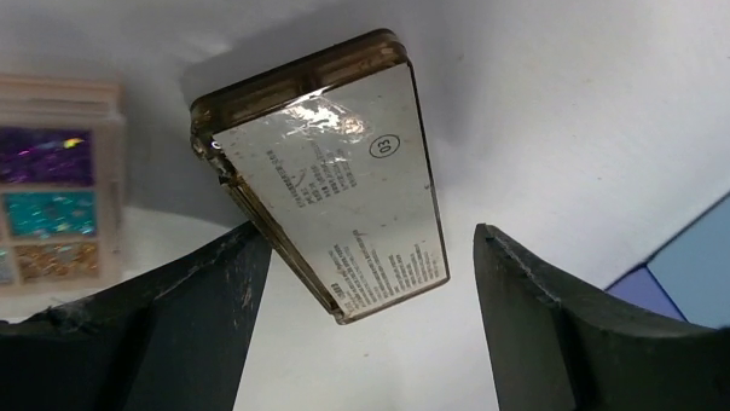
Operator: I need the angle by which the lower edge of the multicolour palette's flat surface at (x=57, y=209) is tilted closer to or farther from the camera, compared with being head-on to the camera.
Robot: 51° farther.
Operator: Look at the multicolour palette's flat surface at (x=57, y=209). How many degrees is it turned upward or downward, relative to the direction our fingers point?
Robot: 1° down.
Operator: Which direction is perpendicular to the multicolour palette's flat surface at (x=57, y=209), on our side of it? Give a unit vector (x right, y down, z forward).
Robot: [0.29, 0.78, -0.56]
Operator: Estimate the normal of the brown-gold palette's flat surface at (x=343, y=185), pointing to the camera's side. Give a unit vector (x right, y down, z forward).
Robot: [0.32, 0.74, -0.59]
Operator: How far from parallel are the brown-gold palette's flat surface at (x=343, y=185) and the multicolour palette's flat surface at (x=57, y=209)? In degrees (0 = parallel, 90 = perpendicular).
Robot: 4°.
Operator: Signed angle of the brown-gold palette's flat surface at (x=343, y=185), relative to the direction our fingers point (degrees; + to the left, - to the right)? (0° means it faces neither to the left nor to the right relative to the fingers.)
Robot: -21
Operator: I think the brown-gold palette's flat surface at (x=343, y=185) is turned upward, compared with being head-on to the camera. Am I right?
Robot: No.
